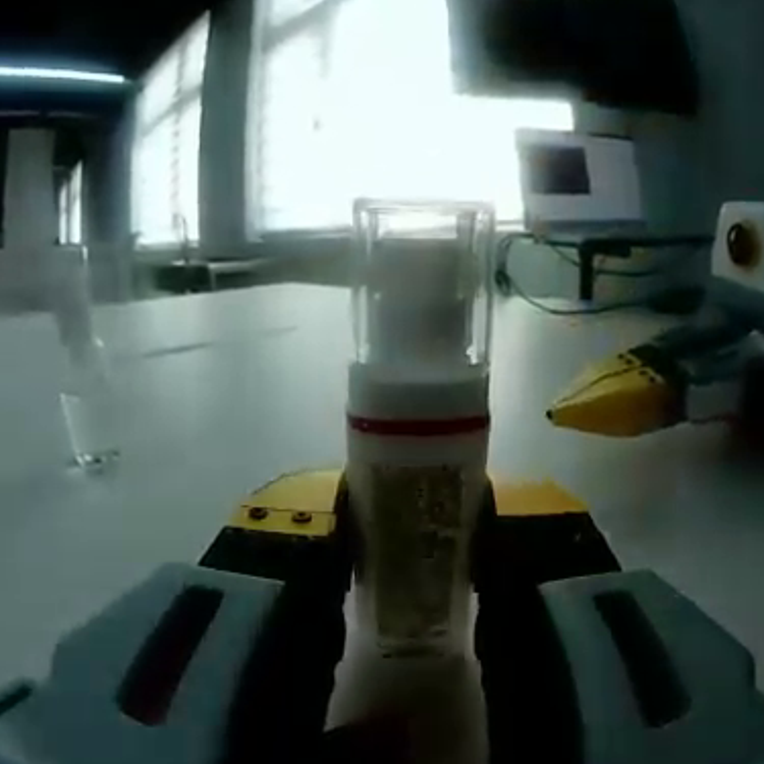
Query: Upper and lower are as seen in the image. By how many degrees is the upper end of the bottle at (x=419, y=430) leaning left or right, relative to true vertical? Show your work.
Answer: Ends: upper (x=423, y=200); lower (x=409, y=655)
Axis, lower to upper (right, down, forward): [0.01, -0.97, -0.24]
Up: [-0.04, -0.95, -0.31]
Result: right by 3 degrees
